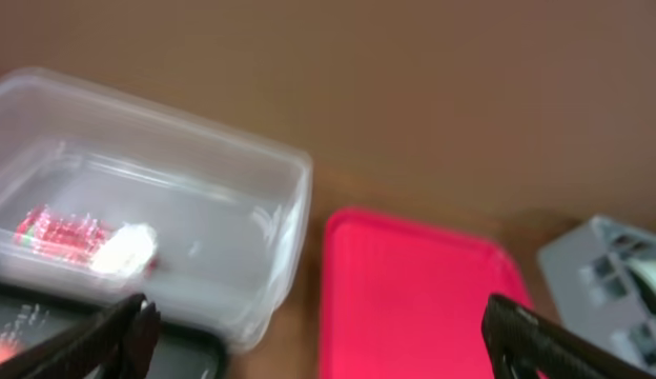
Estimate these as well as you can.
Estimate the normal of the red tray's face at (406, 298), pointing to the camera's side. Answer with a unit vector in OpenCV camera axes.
[0.31, -0.64, -0.70]
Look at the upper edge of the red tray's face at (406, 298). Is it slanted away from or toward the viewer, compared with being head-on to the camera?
Away.
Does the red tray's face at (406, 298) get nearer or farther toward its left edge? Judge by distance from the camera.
Nearer.
